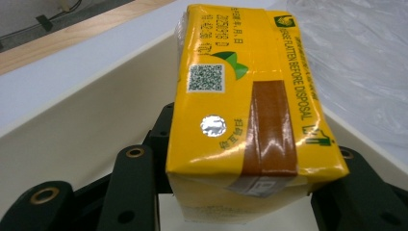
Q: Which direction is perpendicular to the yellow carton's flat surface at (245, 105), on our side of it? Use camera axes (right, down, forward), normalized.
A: [0.03, -0.45, -0.89]
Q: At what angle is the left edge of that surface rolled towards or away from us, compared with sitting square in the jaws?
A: Towards by 2 degrees.
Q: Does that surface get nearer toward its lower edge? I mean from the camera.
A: Yes.
